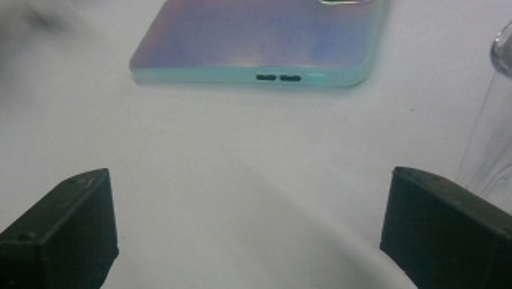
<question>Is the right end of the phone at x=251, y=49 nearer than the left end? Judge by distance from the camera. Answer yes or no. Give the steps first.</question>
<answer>Ends: right x=381, y=50; left x=127, y=49
Axis, left to right (right, down, forward): [0.91, 0.13, -0.40]
Result: Yes</answer>
